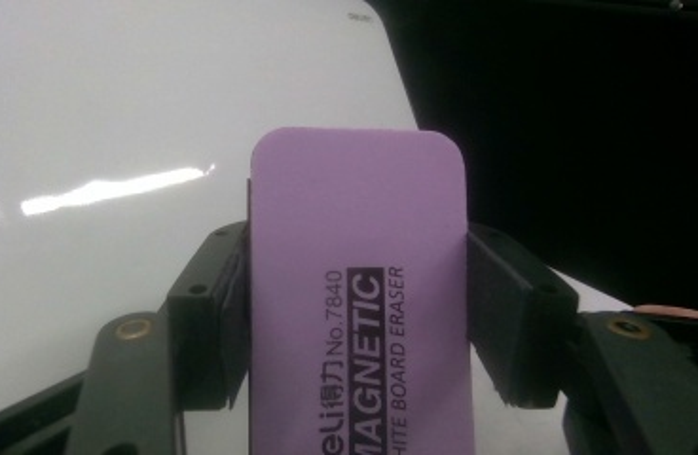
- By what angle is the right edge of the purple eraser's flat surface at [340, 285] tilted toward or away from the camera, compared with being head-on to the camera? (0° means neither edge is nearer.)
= Away from the camera by 6°.
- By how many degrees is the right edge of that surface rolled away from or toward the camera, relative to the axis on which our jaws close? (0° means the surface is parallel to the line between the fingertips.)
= Away from the camera by 3°.
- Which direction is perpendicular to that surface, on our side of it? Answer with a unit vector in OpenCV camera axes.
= x=0.12, y=-0.21, z=-0.97
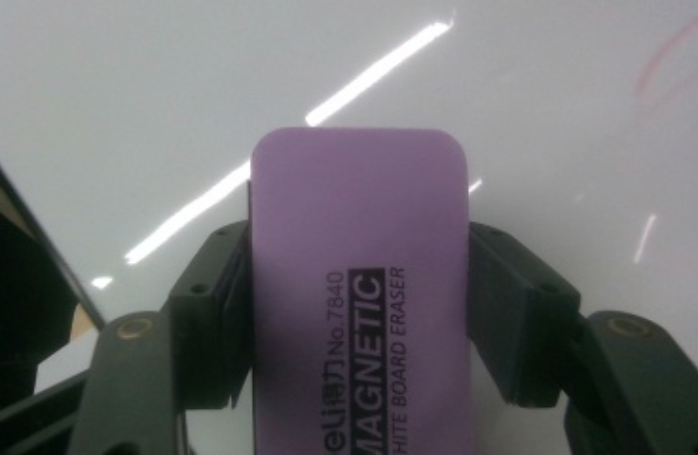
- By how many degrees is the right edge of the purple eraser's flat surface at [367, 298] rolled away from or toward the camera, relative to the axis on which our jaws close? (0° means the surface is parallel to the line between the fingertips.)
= Away from the camera by 3°.
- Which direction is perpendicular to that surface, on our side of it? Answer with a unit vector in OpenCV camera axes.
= x=0.12, y=-0.09, z=-0.99
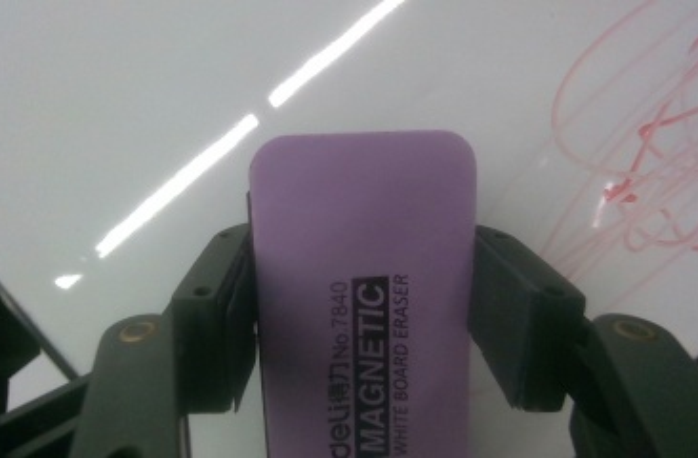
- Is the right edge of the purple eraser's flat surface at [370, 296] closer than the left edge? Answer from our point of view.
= Nope.
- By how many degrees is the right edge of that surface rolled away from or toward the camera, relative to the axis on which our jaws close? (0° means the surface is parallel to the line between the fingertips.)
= Away from the camera by 2°.
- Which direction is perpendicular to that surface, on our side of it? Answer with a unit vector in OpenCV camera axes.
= x=0.11, y=0.05, z=-0.99
